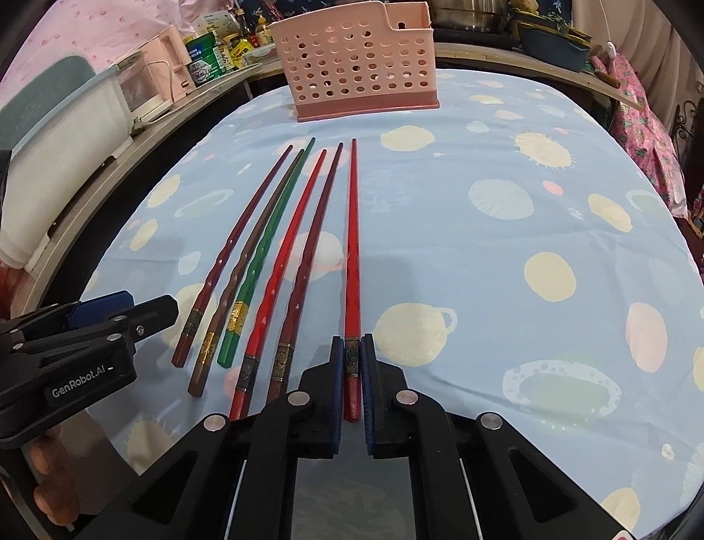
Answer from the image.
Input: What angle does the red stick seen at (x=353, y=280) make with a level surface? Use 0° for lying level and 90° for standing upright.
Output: 2 deg.
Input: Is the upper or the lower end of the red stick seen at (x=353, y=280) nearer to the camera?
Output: Lower.
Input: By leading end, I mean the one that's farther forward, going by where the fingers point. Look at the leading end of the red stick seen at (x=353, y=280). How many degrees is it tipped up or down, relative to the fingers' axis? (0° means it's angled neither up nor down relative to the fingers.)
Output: 38 deg up.
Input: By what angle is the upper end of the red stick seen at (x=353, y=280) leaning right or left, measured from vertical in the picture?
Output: 0 deg.
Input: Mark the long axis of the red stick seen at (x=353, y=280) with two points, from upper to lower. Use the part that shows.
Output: (x=353, y=138) and (x=352, y=421)
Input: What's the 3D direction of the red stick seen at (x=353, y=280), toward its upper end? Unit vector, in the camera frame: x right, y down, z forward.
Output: [0.01, -0.78, 0.62]
